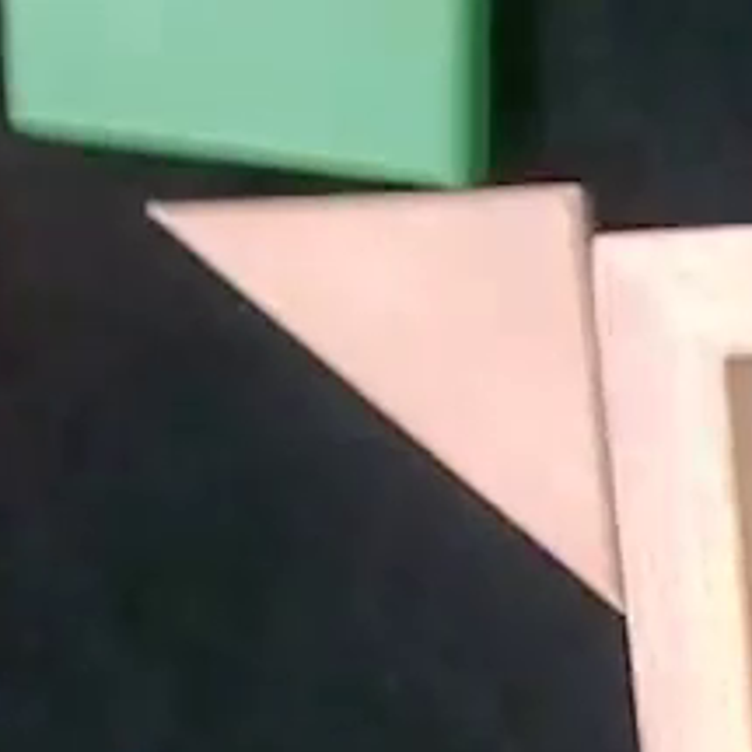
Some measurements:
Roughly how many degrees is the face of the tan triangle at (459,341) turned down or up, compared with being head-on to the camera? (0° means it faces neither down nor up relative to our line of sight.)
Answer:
8 deg down
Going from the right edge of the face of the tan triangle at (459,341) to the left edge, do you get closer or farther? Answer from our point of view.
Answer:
farther
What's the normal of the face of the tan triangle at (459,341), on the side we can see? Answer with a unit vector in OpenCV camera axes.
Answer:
[-0.36, 0.15, -0.92]
